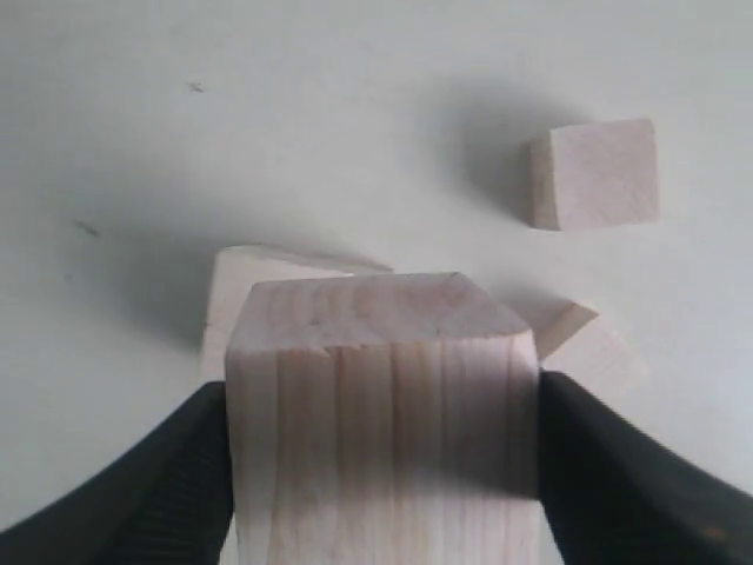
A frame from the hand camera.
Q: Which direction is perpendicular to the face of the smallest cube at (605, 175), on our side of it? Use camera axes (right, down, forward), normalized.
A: [-0.06, 0.13, -0.99]
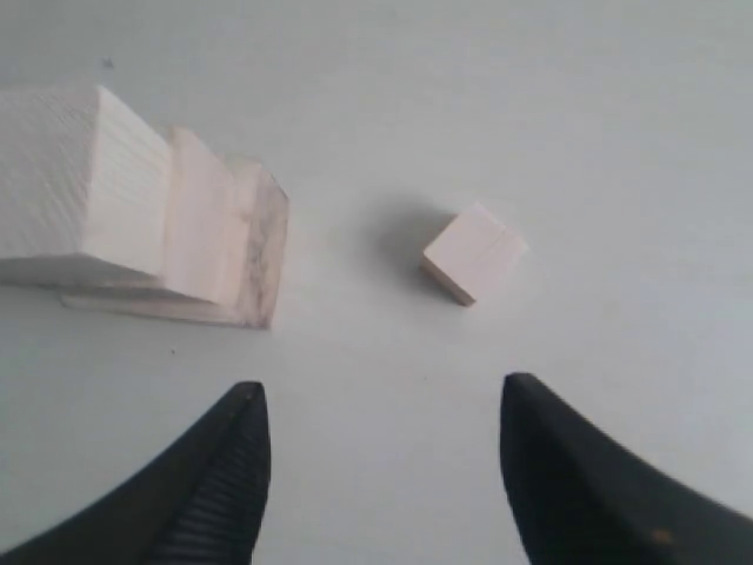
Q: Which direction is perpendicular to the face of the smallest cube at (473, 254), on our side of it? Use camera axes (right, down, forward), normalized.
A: [-0.04, -0.17, -0.98]
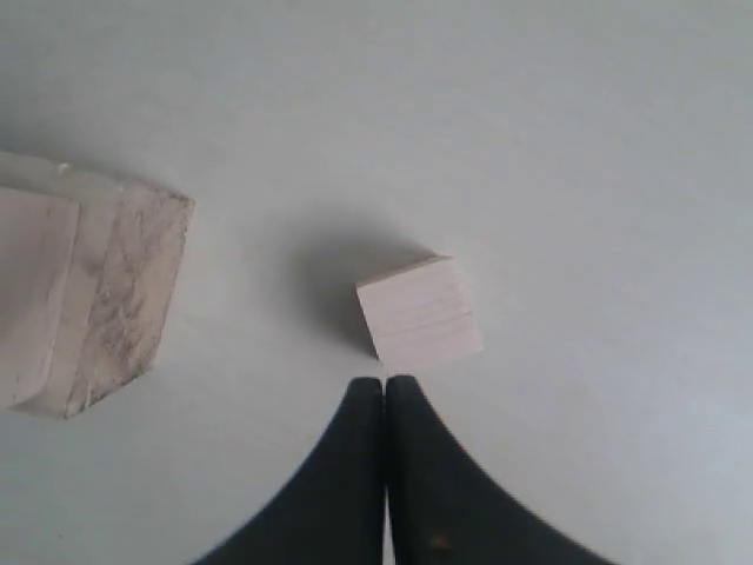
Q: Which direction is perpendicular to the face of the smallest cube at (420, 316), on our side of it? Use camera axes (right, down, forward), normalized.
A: [0.00, 0.01, -1.00]
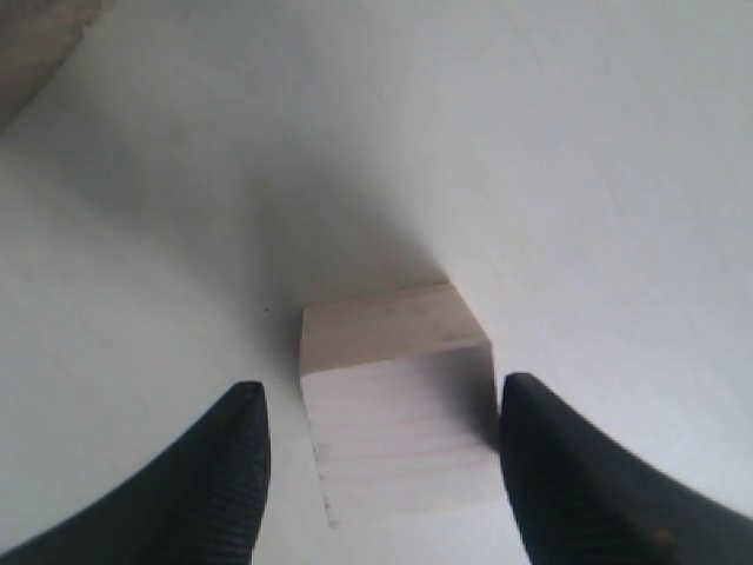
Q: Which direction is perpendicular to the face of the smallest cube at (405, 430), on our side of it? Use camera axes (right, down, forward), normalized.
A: [0.09, 0.28, -0.95]
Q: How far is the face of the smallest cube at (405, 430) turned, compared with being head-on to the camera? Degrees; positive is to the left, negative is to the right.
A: -9
